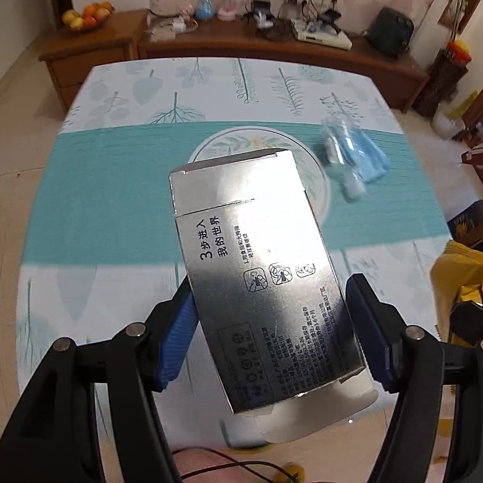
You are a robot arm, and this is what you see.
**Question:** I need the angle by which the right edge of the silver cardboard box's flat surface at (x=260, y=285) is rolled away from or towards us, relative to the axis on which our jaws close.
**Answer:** 6 degrees away

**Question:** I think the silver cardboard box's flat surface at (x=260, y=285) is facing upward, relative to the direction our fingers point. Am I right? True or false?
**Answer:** true

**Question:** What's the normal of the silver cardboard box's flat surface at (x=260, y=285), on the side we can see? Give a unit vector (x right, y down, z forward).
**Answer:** (0.01, -0.22, -0.98)

